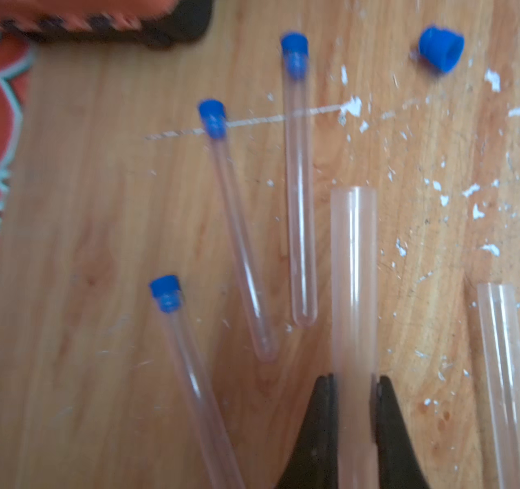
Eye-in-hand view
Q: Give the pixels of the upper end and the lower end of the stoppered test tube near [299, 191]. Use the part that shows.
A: [294, 32] and [304, 327]
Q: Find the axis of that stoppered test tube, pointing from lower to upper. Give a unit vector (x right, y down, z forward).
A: (-0.03, -0.99, 0.10)
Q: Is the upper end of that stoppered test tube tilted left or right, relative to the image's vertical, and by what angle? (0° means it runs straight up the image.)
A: left by 2°
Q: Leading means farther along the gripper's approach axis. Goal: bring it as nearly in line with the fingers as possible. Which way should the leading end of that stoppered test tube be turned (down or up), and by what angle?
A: turn it down by 57°
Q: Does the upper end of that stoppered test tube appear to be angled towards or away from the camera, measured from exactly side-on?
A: away
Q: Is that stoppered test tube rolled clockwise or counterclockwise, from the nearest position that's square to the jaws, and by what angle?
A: counterclockwise by 4°
